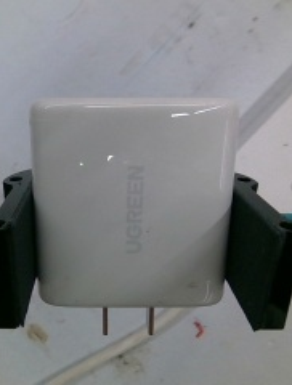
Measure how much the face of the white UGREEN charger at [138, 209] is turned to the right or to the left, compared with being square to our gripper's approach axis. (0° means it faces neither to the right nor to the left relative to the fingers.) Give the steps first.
Normal (right, down, forward): [0.12, 0.25, -0.96]
Fingers: [-0.14, -0.30, 0.94]
Result: Left by 1°

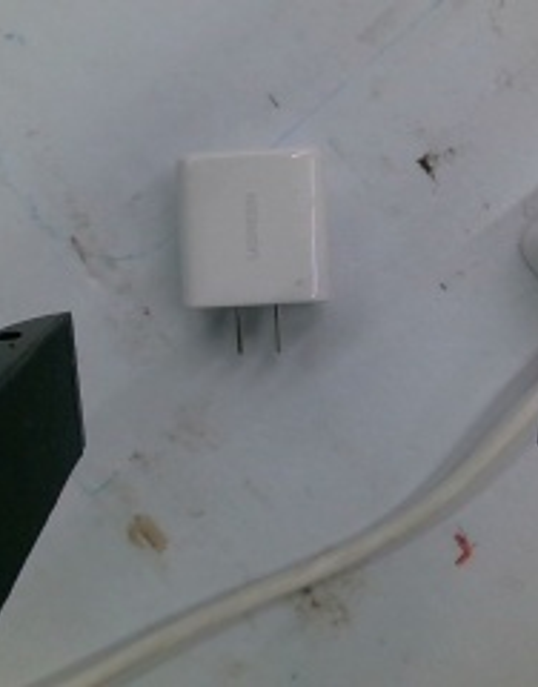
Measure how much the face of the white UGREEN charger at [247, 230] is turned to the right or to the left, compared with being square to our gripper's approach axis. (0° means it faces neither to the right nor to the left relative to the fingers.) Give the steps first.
Normal (right, down, forward): [-0.04, 0.01, -1.00]
Fingers: [-0.02, -0.30, 0.95]
Result: Left by 3°

